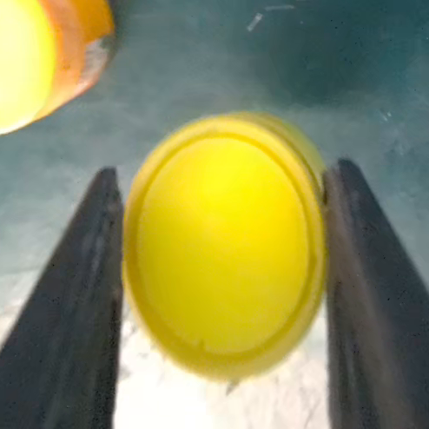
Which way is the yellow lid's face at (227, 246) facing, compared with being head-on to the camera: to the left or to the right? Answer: to the left
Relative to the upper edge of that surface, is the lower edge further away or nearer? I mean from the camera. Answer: further away
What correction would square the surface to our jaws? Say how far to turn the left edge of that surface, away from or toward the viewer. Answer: turn it 10 deg toward the viewer
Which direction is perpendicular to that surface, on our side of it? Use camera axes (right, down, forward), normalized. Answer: (-0.17, 0.25, -0.95)
